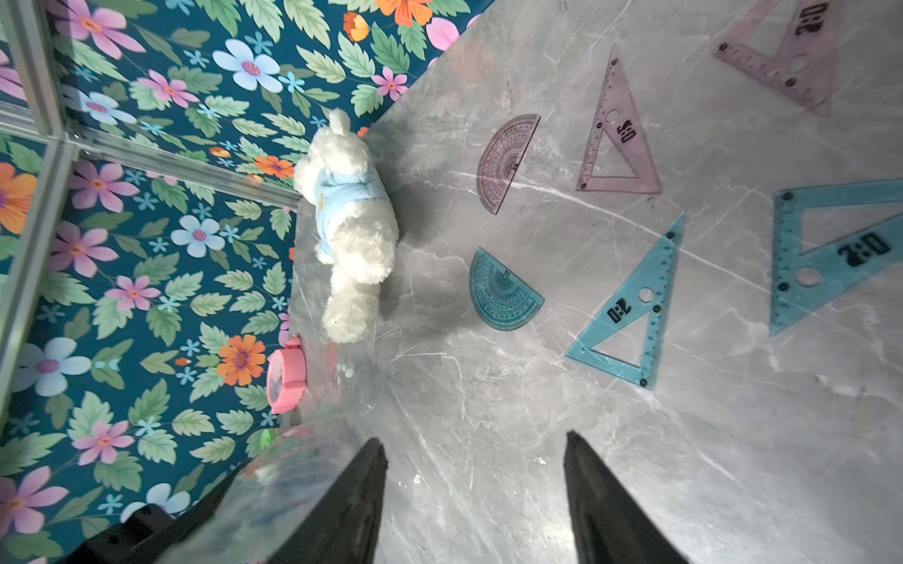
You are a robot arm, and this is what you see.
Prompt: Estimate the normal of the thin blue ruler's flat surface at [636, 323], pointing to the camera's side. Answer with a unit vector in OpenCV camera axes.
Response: [-0.72, -0.13, -0.68]

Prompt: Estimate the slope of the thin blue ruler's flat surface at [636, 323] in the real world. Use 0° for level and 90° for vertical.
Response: 0°.

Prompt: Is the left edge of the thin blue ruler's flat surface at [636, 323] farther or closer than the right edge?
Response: Farther.

